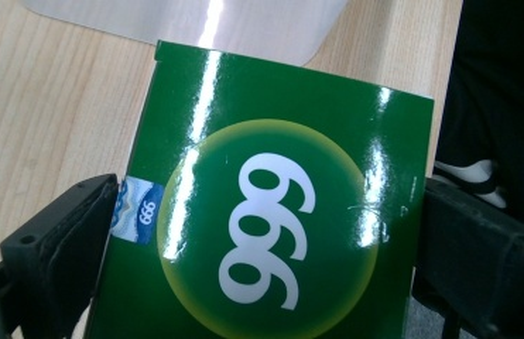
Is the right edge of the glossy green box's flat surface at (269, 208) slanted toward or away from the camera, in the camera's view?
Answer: away from the camera
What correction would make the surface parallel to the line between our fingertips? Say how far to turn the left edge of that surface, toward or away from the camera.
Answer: 0 deg
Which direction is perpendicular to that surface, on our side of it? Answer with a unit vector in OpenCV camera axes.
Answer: x=0.12, y=-0.15, z=-0.98
